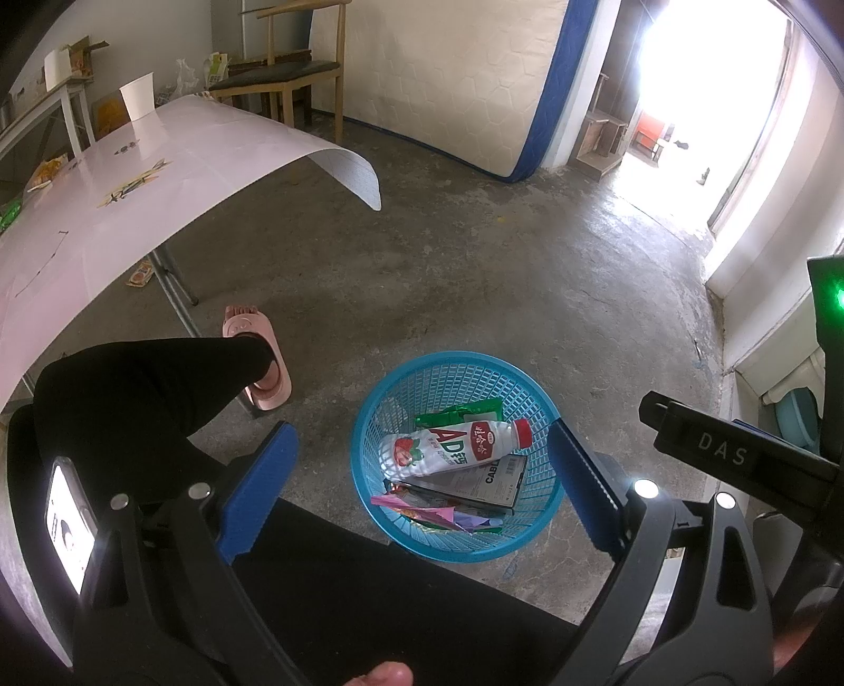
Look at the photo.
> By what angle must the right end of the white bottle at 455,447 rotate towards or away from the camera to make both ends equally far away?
0°
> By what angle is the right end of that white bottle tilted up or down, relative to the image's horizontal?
up by 11°
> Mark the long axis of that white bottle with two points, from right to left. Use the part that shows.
530,429 and 379,460
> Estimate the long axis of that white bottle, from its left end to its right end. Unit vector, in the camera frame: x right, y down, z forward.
[0.98, -0.20, -0.04]
